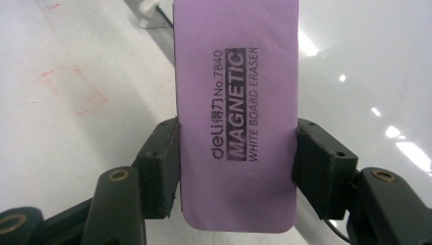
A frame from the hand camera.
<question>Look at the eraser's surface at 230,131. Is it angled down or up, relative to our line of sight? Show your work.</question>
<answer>Normal (right, down, forward): [-0.07, 0.13, -0.99]
Result: Down</answer>
